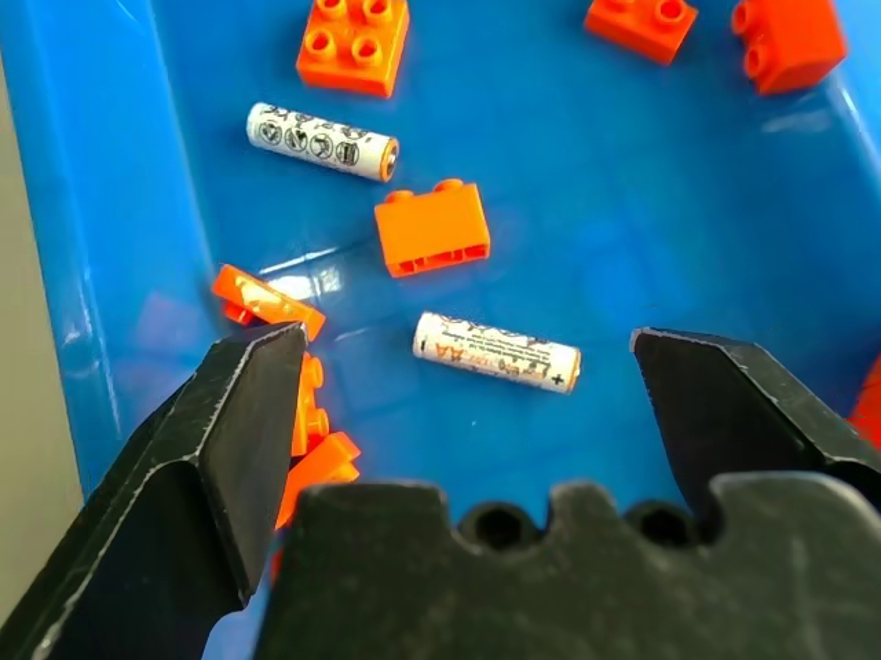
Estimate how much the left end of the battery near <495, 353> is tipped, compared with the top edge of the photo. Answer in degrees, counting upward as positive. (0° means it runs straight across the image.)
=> 15
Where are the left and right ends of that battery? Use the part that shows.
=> <415, 331> and <578, 376>
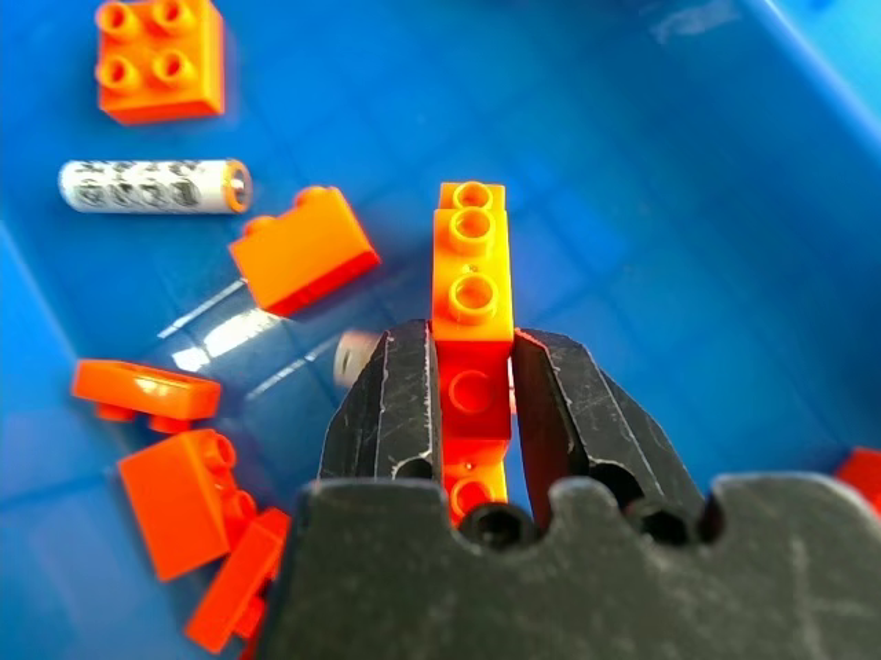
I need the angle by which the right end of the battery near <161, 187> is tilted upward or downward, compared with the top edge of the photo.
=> 1° upward
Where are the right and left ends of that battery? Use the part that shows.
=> <251, 186> and <59, 188>
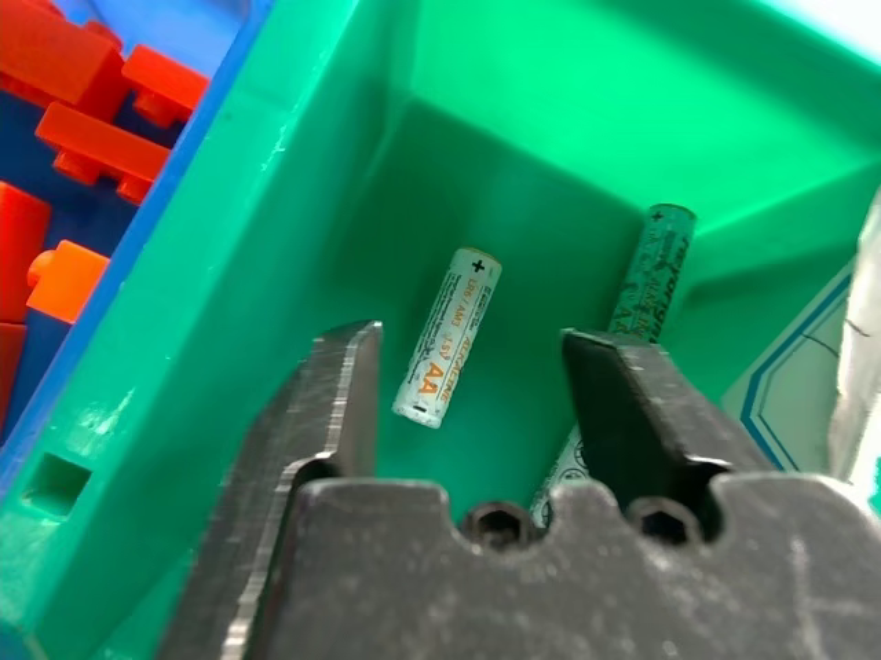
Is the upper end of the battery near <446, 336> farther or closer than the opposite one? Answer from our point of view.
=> farther
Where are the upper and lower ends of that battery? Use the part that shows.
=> <479, 251> and <413, 421>
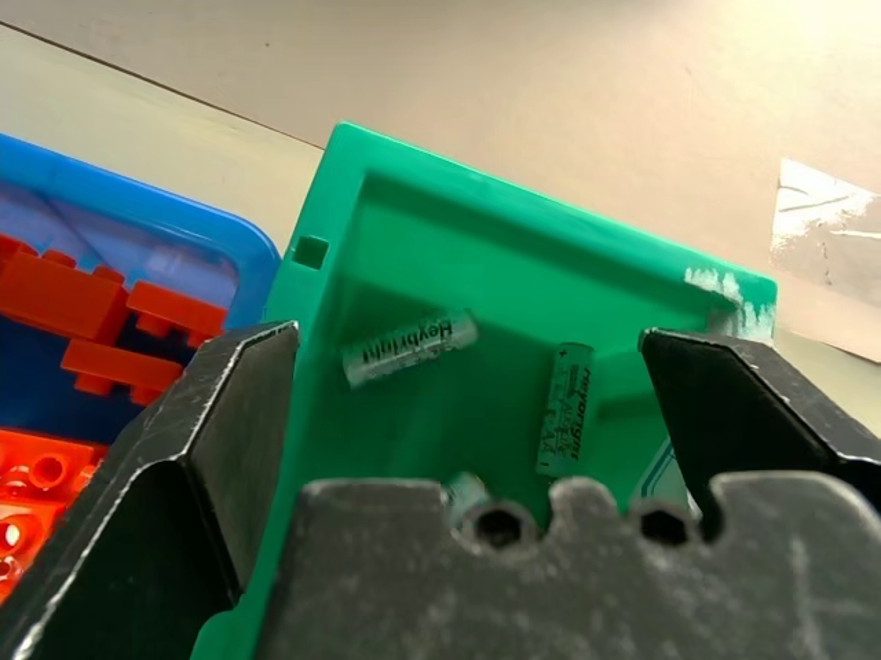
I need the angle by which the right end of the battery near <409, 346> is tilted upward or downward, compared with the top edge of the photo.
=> 20° upward
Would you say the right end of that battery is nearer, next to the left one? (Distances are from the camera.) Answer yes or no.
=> no
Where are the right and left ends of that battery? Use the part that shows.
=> <474, 322> and <344, 370>
